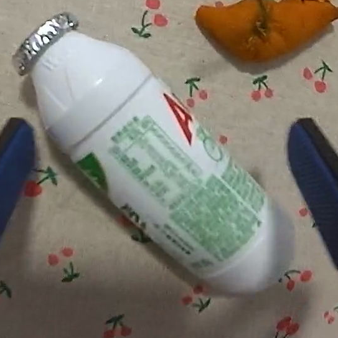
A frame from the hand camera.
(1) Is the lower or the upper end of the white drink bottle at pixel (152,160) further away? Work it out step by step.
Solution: Ends: upper (38,27); lower (275,282)
Axis, lower to upper (right, down, forward): [-0.66, -0.72, -0.22]
Result: lower
